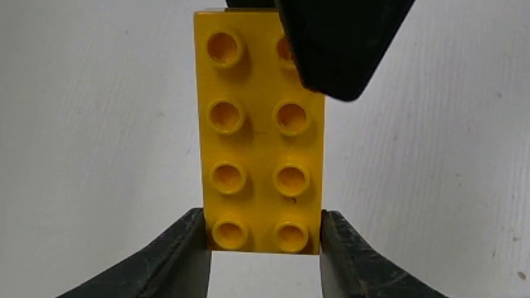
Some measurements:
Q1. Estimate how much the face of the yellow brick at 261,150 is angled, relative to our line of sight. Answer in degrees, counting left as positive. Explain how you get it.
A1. Normal (right, down, forward): [-0.09, 0.32, -0.94]
Result: 6

